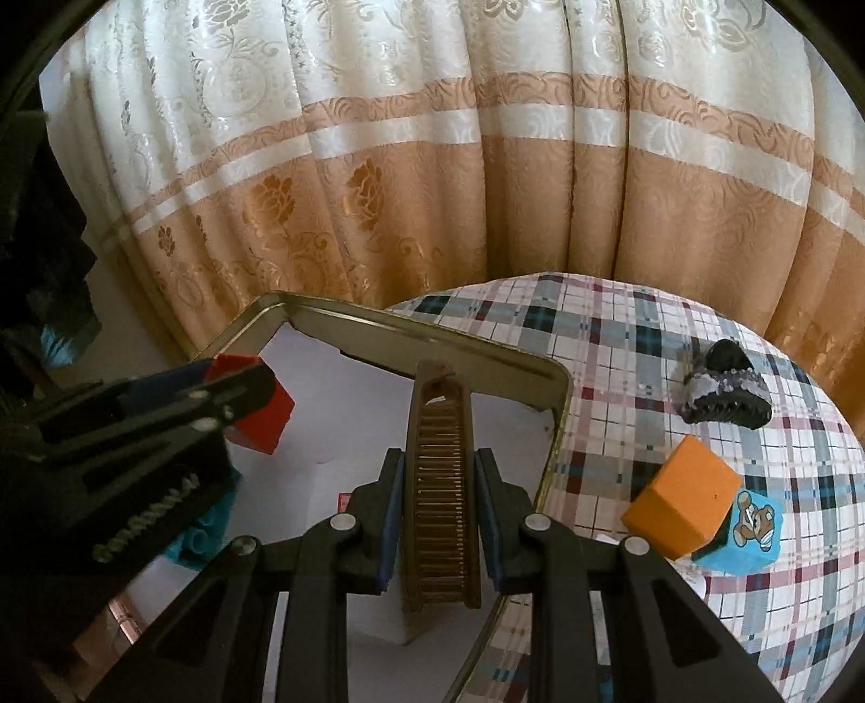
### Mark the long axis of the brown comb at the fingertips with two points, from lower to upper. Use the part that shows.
(438, 611) and (439, 360)

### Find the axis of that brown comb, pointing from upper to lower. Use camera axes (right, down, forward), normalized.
(-0.02, 0.74, -0.67)

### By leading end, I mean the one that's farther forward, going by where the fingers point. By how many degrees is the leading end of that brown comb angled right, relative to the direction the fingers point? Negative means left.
1

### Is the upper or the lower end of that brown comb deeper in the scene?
Upper

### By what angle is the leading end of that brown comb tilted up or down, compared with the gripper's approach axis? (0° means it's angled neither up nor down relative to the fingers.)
Up by 37°

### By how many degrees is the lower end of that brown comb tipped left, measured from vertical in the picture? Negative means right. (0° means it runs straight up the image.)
0

